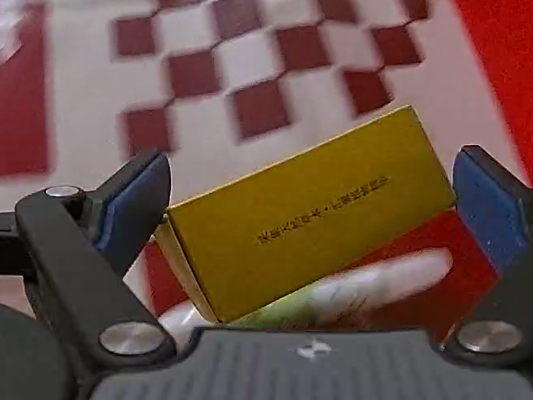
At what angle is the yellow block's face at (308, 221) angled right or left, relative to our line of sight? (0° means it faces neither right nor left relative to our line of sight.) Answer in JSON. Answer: {"direction": "right", "degrees": 14}
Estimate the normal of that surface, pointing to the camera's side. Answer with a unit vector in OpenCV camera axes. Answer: (0.18, -0.15, -0.97)
